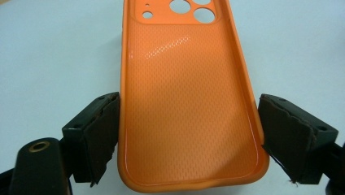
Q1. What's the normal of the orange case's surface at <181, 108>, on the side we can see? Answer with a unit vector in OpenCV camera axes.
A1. x=0.02, y=-0.37, z=-0.93

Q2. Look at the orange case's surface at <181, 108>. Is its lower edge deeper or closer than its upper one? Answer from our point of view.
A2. closer

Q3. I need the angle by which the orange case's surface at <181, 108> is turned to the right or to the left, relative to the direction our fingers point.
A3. right by 1°

